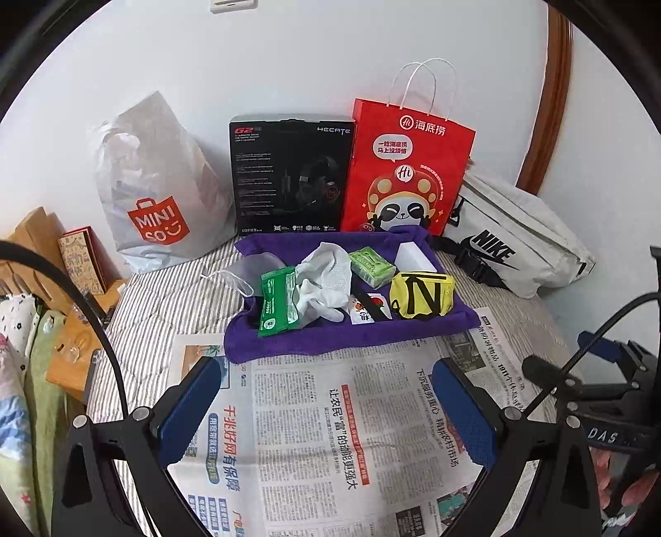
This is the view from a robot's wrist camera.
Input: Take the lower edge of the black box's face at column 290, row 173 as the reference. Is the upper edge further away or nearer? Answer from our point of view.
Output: nearer
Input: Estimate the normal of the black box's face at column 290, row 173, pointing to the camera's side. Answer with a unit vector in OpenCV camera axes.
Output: (0.14, 0.67, -0.73)
